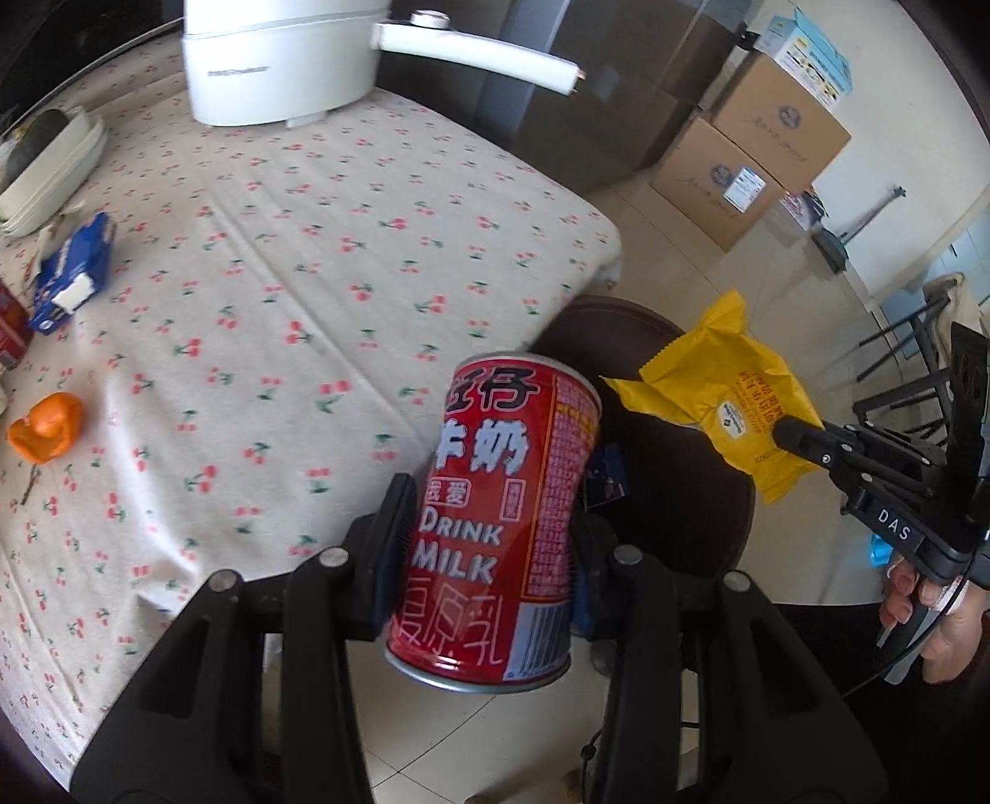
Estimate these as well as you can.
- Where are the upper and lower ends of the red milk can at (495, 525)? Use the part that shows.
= (530, 354) and (454, 691)
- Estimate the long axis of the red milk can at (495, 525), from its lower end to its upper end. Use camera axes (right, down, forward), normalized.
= [0.20, -0.89, 0.41]
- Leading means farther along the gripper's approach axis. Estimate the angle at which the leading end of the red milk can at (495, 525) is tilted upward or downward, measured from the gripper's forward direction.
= up by 49°
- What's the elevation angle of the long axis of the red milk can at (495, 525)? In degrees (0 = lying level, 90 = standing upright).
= 4°
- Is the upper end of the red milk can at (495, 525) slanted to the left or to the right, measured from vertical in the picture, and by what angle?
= right by 13°
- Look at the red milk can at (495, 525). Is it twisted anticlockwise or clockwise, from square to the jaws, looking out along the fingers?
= clockwise
